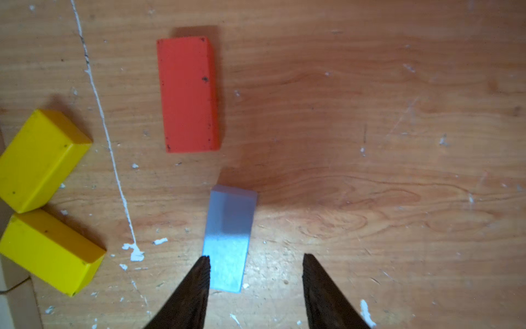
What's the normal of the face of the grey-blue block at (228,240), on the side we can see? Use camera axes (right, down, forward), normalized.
[0.00, 0.09, -1.00]

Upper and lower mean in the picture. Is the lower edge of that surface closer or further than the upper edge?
Further

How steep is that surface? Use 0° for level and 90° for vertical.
3°

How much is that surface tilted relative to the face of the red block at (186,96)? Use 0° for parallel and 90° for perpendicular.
3°

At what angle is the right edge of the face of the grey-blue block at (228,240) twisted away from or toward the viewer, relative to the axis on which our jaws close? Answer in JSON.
{"direction": "toward", "degrees": 1}

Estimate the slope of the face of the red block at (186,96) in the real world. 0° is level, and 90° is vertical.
1°

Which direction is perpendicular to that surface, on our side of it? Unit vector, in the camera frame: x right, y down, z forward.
[0.02, 0.13, -0.99]

